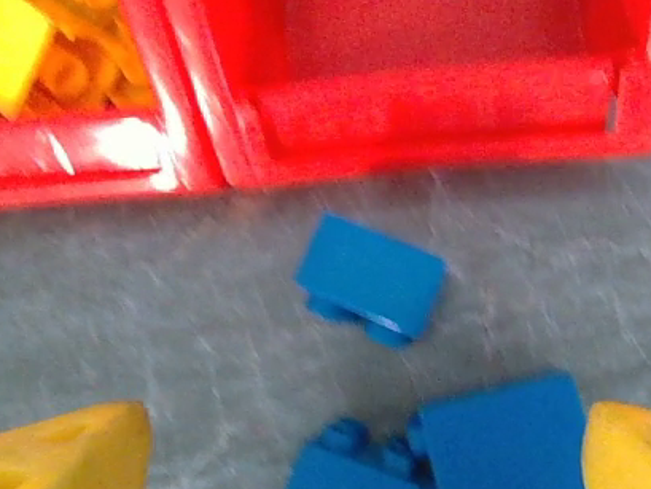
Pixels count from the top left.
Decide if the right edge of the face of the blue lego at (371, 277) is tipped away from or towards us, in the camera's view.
towards

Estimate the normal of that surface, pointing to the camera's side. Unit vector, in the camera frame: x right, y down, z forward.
(-0.22, -0.16, -0.96)

